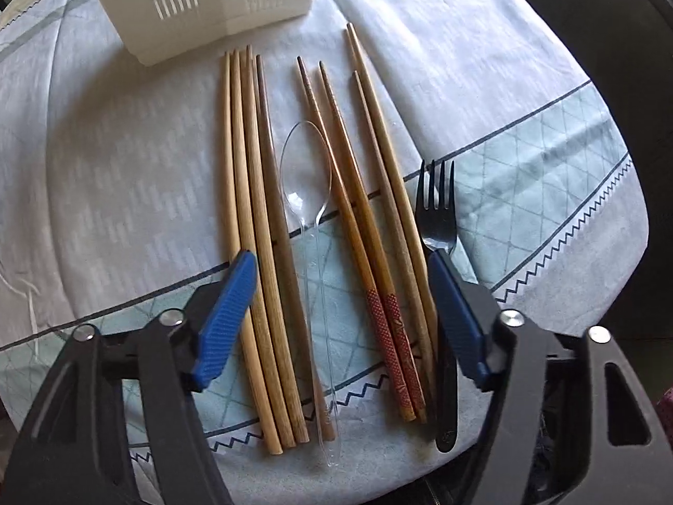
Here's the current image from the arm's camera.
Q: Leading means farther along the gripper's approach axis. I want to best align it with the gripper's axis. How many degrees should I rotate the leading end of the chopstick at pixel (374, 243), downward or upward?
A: Turn it down by 57 degrees
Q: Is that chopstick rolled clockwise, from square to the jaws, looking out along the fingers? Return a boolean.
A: False
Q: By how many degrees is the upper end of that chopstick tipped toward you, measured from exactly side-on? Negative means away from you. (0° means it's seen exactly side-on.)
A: -5
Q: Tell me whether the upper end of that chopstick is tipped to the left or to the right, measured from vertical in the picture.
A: Left
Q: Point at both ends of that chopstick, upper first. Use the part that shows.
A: (321, 62) and (422, 422)
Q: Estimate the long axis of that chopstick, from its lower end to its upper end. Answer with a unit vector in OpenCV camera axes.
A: [-0.25, -0.97, 0.06]
